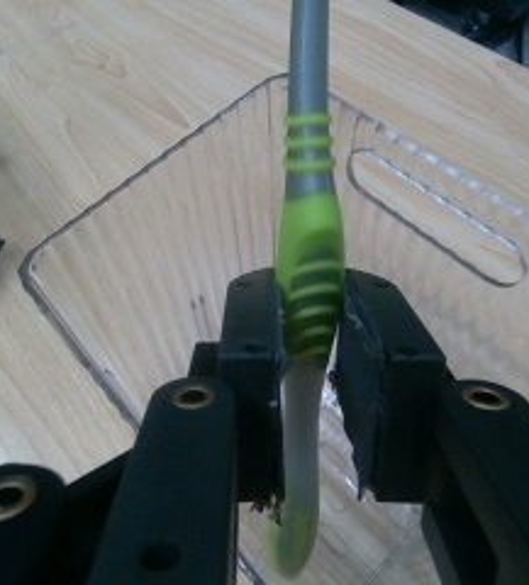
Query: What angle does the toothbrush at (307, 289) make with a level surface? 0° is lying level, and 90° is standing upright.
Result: 40°
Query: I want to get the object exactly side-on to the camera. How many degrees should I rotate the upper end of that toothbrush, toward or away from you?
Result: turn it away from me by 7°
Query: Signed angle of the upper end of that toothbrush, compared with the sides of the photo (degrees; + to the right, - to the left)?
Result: 1
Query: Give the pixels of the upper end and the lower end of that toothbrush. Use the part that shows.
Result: (311, 0) and (302, 577)
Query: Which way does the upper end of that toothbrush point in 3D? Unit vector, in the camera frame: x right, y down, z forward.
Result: x=0.01, y=-1.00, z=-0.09
